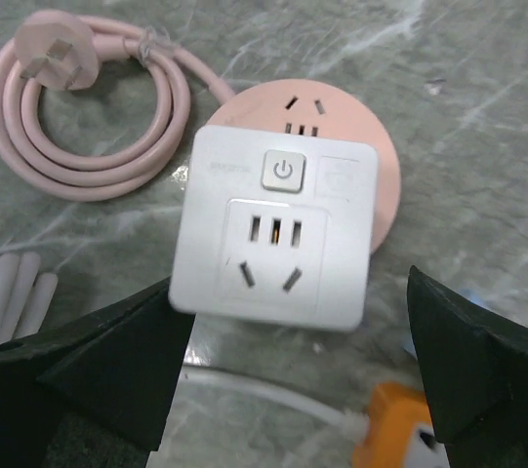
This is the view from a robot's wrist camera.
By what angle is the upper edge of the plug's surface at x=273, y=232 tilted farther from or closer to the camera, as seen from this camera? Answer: farther from the camera by 6 degrees
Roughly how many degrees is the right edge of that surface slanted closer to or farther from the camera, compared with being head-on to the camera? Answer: closer to the camera by 3 degrees
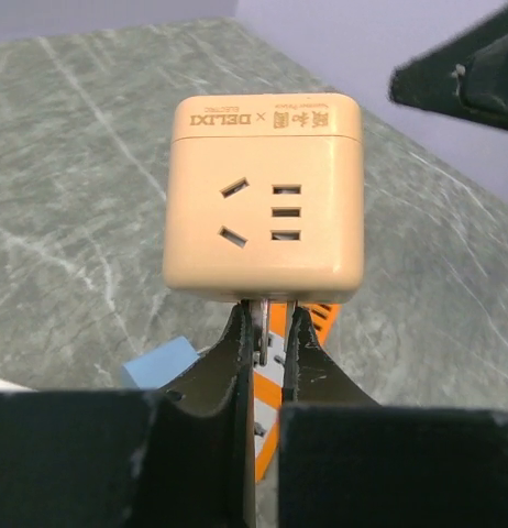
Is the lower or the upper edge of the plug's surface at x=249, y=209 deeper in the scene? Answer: the upper edge
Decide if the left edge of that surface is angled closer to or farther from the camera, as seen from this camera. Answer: farther from the camera
